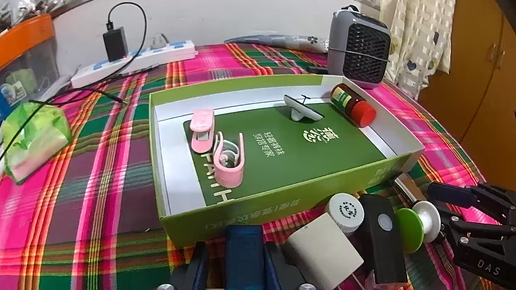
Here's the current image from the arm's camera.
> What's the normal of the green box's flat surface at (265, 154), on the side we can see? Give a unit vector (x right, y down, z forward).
(0.10, -0.76, -0.64)
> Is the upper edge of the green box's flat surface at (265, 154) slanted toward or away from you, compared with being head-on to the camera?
Away
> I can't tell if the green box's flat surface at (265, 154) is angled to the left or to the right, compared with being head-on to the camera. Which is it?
Right
